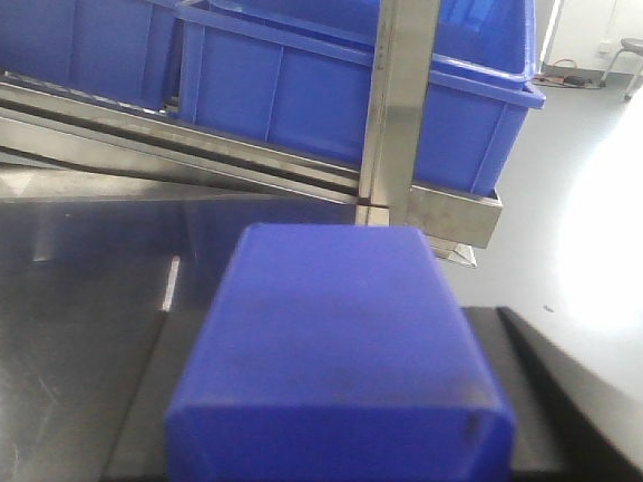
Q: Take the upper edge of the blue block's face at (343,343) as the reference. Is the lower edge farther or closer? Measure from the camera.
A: closer
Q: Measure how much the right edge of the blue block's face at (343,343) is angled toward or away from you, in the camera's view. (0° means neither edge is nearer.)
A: 1 deg toward me
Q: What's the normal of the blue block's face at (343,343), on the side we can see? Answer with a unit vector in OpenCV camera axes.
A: x=-0.03, y=-0.89, z=-0.45
